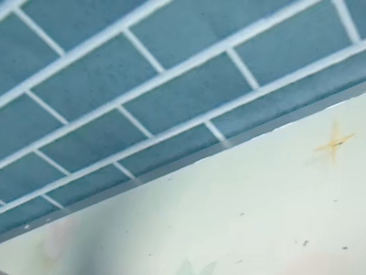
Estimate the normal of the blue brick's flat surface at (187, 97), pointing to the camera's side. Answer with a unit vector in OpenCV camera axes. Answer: x=-0.27, y=0.67, z=-0.69
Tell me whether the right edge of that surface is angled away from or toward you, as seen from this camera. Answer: Toward.
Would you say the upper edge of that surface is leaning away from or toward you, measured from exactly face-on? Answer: Toward.
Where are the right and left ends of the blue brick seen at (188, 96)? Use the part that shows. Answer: (243, 69) and (134, 123)
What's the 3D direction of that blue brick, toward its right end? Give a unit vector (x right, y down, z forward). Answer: x=0.72, y=-0.33, z=-0.61
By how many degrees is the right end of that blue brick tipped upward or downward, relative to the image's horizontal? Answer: Up by 27°.
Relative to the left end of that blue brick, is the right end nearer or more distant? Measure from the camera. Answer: Nearer.
